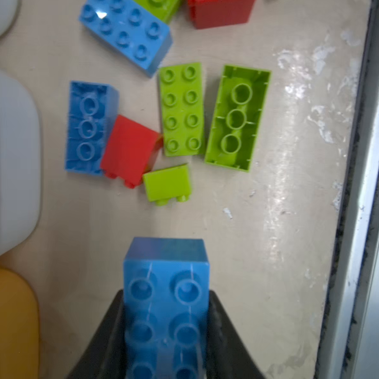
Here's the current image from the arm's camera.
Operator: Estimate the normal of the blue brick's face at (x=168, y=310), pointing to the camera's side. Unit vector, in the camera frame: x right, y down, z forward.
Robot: x=0.05, y=0.06, z=-1.00
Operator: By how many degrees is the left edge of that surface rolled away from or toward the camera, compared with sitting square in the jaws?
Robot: 3 deg away from the camera
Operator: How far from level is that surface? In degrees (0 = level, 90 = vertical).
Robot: 8 deg
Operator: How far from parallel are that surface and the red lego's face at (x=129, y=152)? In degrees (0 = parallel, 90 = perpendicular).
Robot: 9 deg
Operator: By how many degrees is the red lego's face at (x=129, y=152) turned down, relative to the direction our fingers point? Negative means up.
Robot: -19
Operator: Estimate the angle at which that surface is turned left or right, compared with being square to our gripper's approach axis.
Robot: 10 deg left
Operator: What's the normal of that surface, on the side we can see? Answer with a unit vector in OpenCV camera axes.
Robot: x=-0.05, y=0.17, z=-0.98
